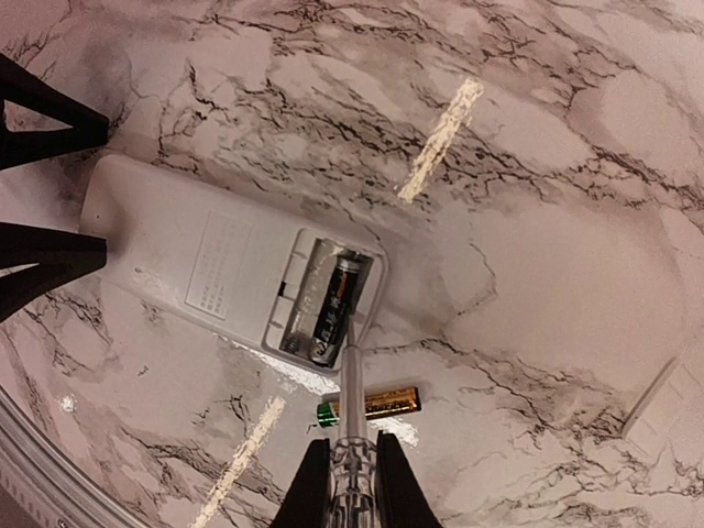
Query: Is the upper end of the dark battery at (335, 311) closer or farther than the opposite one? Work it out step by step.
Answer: Ends: upper (350, 257); lower (320, 364)
Axis, lower to upper (right, down, forward): (0.27, -0.96, -0.11)
Result: closer
